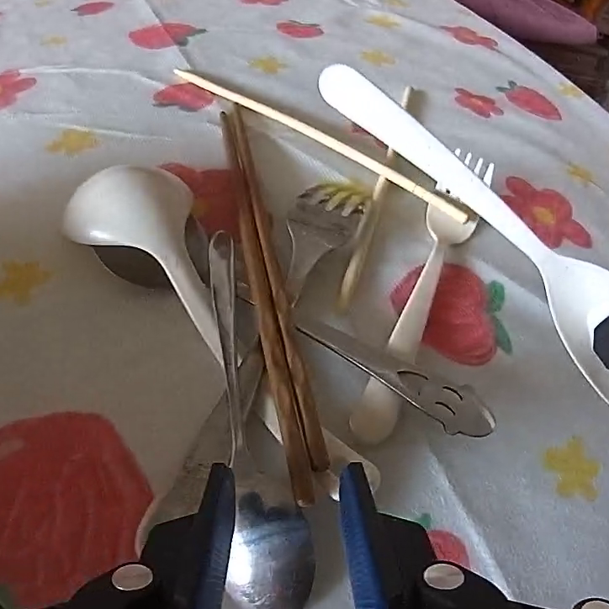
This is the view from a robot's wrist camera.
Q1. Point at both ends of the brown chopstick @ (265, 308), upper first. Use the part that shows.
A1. (226, 112) and (305, 505)

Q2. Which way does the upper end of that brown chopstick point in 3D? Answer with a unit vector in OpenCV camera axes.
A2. x=-0.20, y=-0.73, z=0.65

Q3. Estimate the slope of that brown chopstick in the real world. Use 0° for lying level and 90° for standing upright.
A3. 5°

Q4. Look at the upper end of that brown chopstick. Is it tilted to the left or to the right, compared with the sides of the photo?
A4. Left

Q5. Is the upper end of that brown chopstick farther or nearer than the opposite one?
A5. Farther

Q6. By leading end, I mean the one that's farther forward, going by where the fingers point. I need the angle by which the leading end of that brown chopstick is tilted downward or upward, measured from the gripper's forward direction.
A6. 38° up

